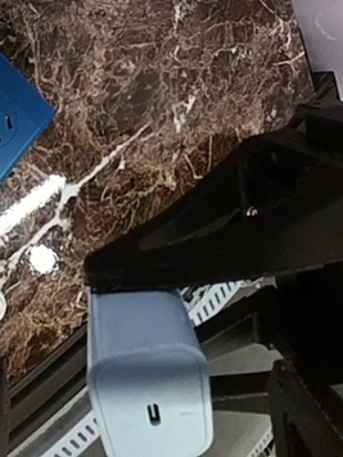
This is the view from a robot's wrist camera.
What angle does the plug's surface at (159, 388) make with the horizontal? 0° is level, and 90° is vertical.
35 deg.
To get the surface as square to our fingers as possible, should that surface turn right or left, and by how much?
Turn it 6 deg left.
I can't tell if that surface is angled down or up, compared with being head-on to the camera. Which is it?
Down.
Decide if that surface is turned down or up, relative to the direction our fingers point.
Up.
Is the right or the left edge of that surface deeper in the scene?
The right edge.
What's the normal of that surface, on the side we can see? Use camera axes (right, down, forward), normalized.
(0.17, 0.37, -0.91)
